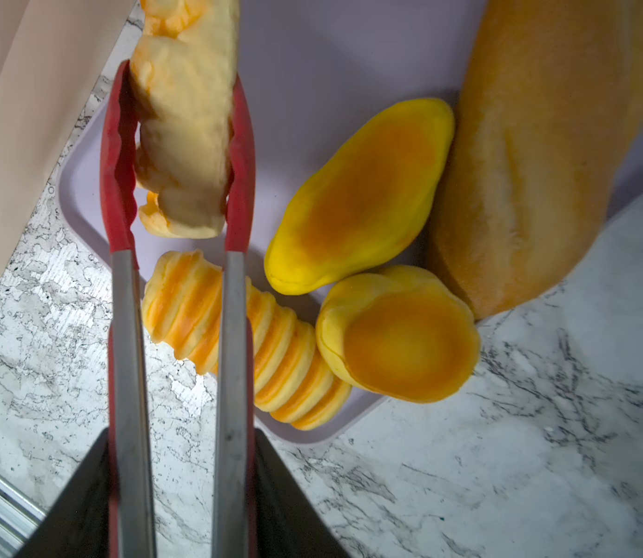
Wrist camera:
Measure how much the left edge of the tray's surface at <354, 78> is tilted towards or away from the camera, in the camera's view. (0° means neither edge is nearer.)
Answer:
16° towards the camera.
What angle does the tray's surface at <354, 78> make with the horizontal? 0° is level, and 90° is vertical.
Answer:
0°.
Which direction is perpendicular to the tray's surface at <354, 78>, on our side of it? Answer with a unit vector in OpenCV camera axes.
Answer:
(0.22, 0.21, -0.95)
